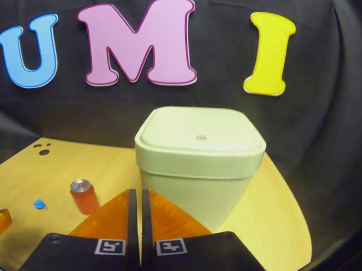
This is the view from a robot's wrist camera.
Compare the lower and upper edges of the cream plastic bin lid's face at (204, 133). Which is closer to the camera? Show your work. Normal (right, down, forward): x=0.02, y=-0.88, z=-0.47
Result: The lower edge
